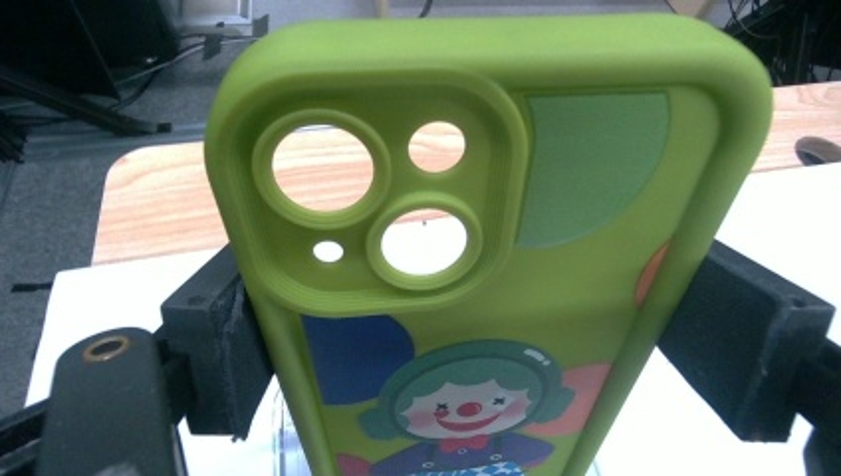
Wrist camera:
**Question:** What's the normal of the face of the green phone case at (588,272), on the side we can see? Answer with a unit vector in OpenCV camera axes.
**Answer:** (0.09, 0.58, -0.81)

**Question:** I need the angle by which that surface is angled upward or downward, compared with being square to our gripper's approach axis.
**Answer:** 18 degrees down

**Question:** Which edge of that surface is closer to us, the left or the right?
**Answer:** left

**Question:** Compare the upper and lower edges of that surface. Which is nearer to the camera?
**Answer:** upper

